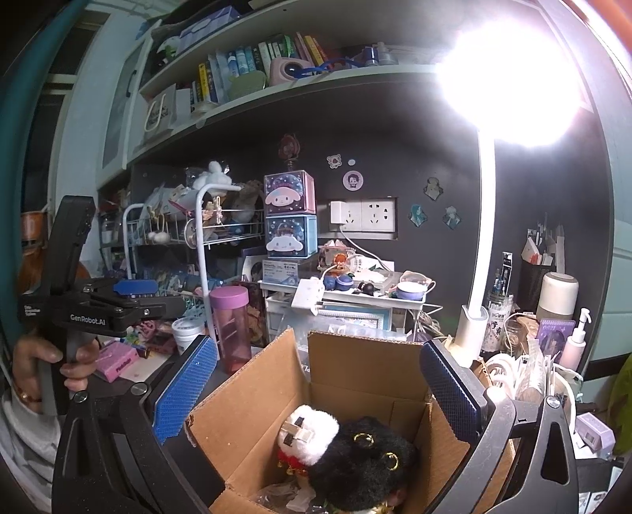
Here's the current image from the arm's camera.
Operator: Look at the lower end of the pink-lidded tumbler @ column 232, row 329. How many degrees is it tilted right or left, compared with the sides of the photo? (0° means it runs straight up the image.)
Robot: Right by 9°.
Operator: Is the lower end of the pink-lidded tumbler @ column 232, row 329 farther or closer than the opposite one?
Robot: Farther.
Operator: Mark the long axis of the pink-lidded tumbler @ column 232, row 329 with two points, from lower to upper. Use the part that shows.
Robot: column 240, row 373 and column 226, row 286
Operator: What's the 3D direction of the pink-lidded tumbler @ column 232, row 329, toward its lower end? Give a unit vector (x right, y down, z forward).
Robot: x=0.00, y=0.98, z=0.22
